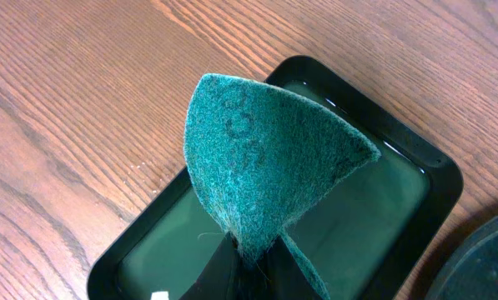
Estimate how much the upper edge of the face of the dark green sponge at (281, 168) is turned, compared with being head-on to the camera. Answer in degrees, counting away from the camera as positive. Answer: 8
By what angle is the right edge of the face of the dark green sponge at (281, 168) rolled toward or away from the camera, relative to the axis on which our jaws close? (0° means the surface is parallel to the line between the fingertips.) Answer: Away by 8°
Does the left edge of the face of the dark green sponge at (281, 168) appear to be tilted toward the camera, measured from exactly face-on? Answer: Yes
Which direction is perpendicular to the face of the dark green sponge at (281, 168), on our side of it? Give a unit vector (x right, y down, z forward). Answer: [0.13, -0.21, -0.97]
